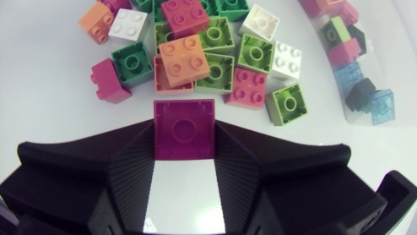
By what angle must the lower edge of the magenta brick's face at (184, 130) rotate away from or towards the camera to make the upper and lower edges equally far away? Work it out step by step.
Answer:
Normal (right, down, forward): x=0.11, y=0.12, z=-0.99
Result: turn it 11 deg towards the camera
